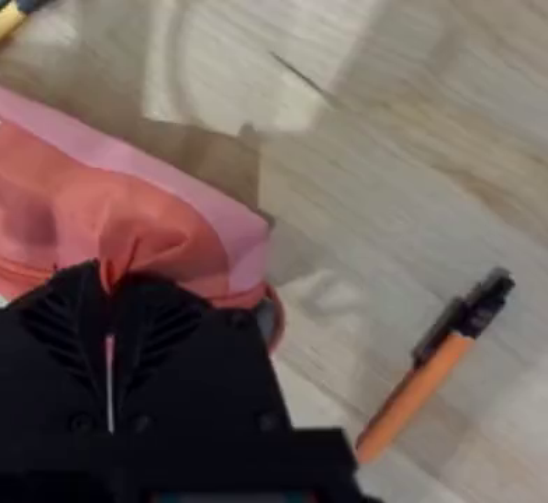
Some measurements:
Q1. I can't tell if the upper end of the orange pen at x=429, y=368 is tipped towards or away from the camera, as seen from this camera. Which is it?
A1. Towards

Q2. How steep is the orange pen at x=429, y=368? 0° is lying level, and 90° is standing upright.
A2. 1 degree

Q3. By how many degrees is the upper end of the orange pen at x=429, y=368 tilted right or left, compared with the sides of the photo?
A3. Right by 38 degrees

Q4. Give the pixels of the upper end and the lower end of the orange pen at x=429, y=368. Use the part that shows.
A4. x=506, y=271 and x=357, y=460

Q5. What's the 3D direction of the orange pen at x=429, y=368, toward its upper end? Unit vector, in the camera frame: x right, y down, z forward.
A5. x=0.33, y=-0.79, z=-0.51

